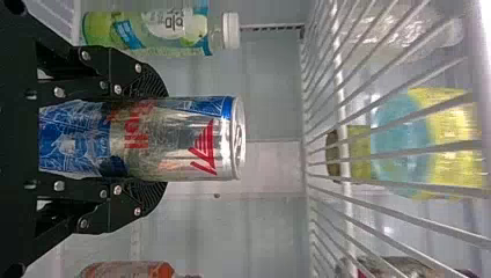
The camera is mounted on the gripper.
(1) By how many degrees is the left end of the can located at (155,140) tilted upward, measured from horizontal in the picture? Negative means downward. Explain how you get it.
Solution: Ends: left (38,142); right (245,139)
Result: -1
